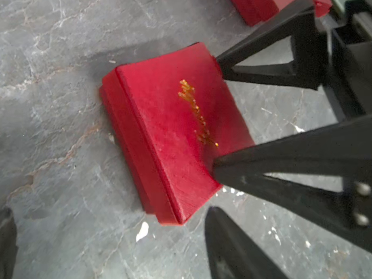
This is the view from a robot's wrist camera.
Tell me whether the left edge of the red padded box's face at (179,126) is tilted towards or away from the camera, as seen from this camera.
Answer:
Towards.
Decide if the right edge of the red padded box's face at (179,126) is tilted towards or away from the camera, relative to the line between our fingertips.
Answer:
Away.
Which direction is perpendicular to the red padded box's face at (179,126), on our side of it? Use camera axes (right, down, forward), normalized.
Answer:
x=0.68, y=-0.23, z=-0.70
